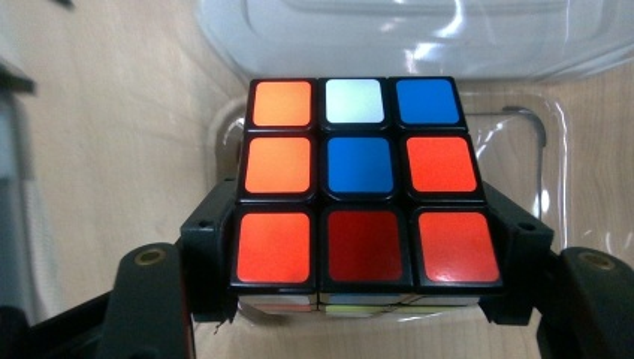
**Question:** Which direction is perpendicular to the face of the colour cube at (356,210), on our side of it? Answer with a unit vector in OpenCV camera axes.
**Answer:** (-0.01, -0.44, -0.90)

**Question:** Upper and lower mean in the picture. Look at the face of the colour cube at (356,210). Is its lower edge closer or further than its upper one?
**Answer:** closer

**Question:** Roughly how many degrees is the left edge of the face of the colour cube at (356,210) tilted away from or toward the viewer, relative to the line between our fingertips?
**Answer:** 1° away from the viewer

